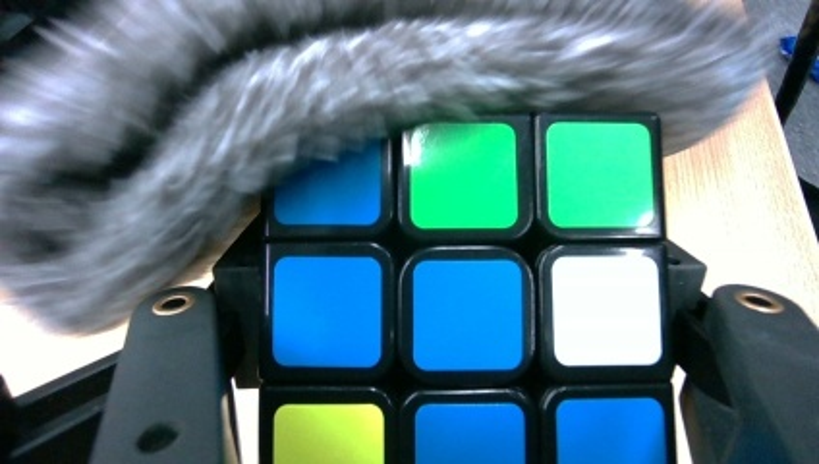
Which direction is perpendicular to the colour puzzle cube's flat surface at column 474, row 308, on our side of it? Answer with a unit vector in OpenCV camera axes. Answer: [-0.02, -0.06, -1.00]
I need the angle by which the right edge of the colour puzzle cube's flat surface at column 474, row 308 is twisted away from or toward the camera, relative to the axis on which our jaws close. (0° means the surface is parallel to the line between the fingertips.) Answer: toward the camera by 1°
